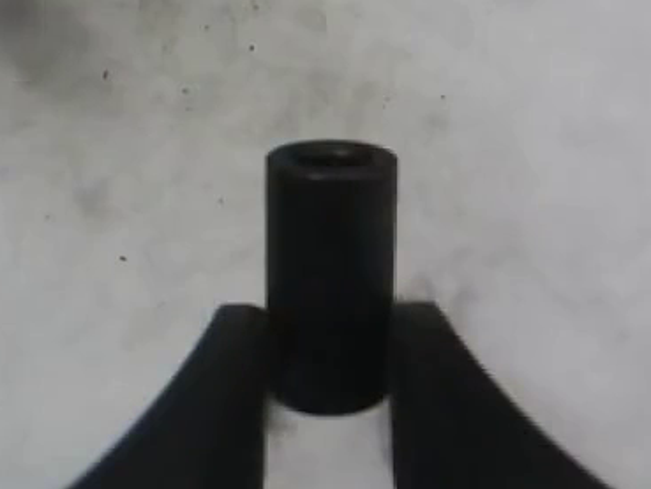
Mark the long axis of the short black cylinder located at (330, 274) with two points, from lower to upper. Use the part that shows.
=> (327, 414) and (334, 141)
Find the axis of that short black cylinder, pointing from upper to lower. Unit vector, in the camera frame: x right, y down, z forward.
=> x=-0.02, y=0.91, z=0.42
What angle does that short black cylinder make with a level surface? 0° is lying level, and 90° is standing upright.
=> 32 degrees.
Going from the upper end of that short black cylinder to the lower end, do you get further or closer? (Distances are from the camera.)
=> Further.
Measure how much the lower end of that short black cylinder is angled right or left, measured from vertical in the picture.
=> Left by 2 degrees.
